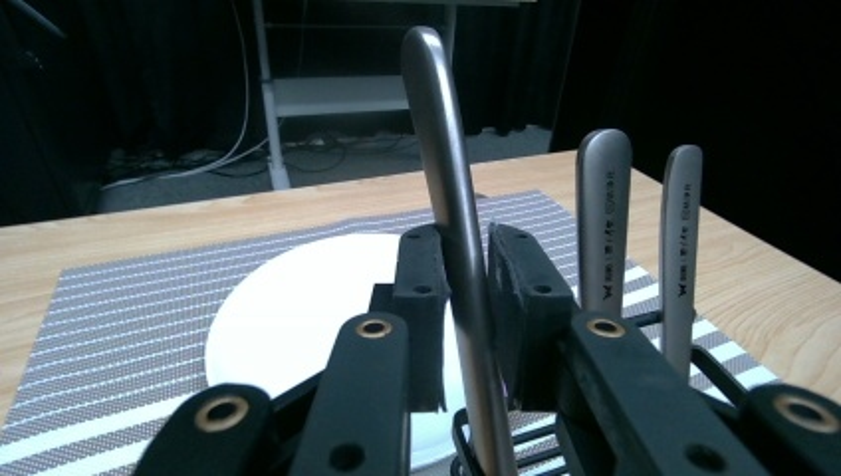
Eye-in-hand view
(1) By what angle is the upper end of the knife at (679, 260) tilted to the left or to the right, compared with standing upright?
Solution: To the left by 21°
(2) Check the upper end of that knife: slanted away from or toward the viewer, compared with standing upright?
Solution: Away from the viewer
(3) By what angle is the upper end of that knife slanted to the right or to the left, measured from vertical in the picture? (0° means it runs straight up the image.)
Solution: To the right by 2°
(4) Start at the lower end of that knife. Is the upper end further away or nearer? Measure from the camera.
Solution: Nearer
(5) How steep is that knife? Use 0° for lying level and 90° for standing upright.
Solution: 67°
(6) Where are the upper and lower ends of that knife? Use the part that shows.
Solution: (683, 146) and (675, 375)
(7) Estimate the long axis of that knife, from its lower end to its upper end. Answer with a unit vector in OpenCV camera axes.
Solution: x=-0.11, y=-0.97, z=-0.24
